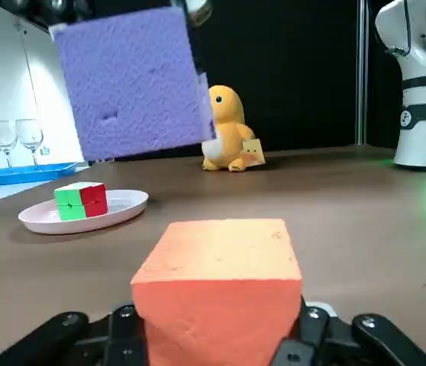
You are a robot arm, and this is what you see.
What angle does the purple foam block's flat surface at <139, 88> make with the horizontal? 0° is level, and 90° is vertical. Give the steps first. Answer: Normal (right, down, forward): x=-0.02, y=0.14, z=-0.99
Up: x=-0.08, y=-0.98, z=-0.19
Result: 87°
